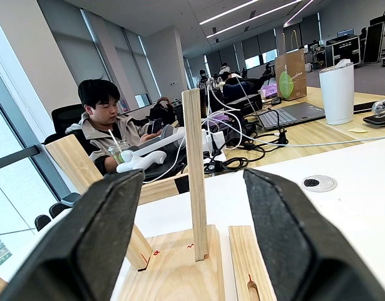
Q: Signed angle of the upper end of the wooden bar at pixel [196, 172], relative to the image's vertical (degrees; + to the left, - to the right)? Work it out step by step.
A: Ends: upper [190, 89]; lower [202, 260]
Result: 4
